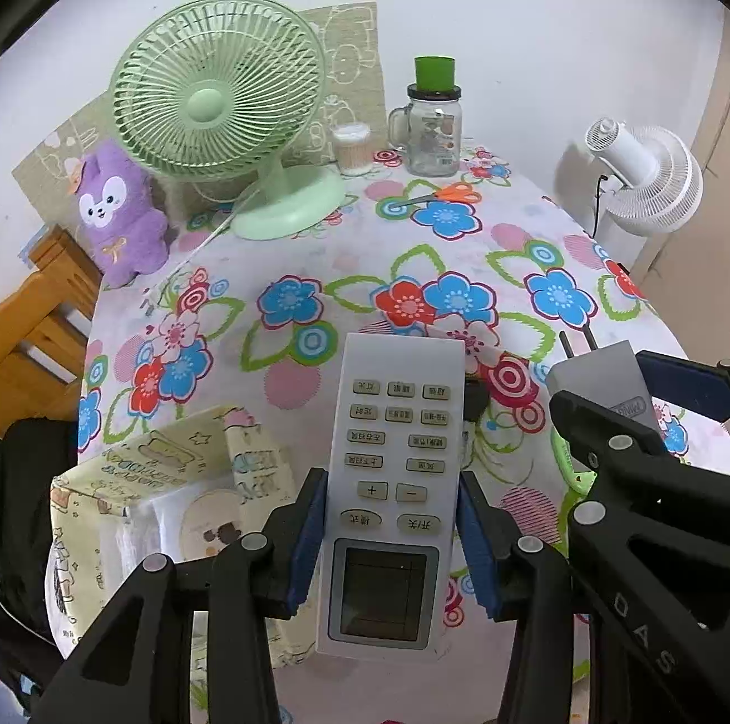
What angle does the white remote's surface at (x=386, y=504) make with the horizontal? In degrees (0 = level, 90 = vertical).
10 deg
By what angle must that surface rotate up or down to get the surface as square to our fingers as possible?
turn it 31 deg down
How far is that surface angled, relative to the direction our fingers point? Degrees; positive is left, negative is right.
6
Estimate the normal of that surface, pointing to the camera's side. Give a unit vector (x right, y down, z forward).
x=-0.13, y=-0.34, z=-0.93
